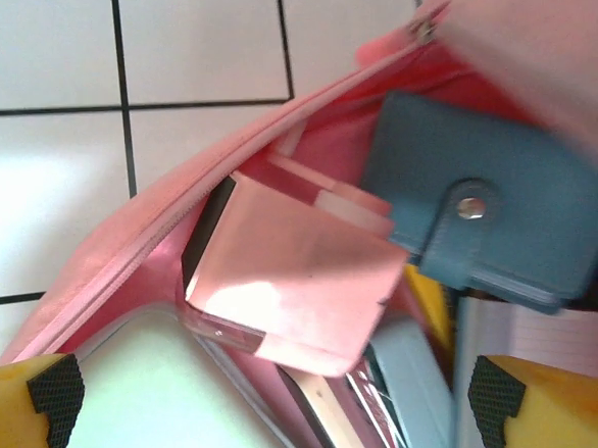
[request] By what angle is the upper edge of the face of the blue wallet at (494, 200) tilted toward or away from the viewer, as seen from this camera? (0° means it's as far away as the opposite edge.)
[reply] 7 deg away
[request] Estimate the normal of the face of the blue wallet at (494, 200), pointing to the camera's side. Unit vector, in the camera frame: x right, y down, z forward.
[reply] x=-0.03, y=-0.07, z=-1.00
